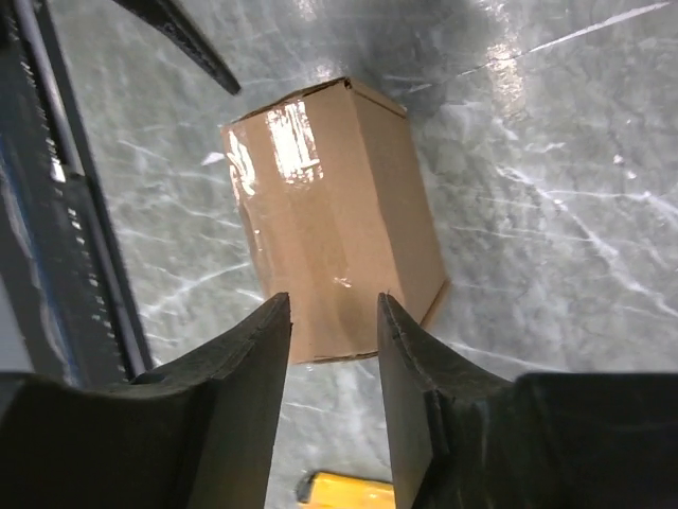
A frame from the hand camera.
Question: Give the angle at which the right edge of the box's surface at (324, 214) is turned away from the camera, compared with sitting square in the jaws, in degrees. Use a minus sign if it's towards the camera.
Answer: -14

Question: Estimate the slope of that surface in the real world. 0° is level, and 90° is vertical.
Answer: 5°

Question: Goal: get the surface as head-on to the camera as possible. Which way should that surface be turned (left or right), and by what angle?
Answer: turn it 18° right

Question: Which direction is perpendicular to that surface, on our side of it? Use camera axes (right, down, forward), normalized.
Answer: (-0.27, 0.12, -0.95)

